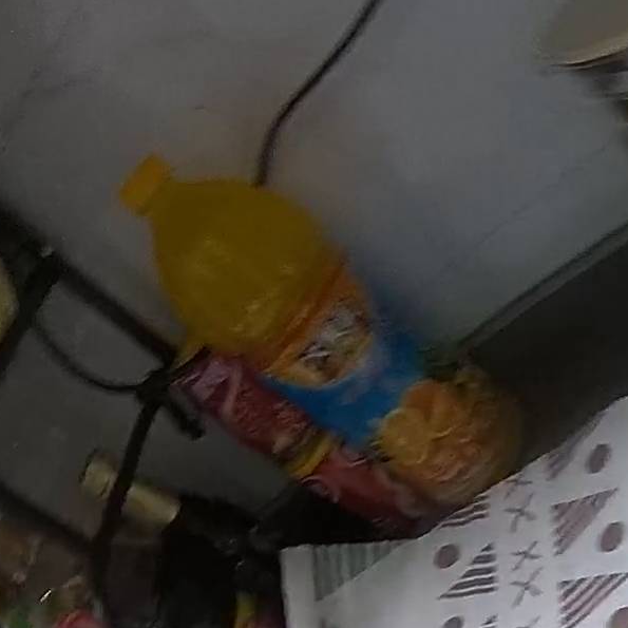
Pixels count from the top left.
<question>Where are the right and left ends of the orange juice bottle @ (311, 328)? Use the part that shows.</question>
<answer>(502, 483) and (137, 166)</answer>
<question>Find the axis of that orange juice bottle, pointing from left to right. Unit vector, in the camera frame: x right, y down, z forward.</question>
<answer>[0.76, 0.62, 0.17]</answer>
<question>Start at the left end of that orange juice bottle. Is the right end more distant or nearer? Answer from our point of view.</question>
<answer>More distant</answer>
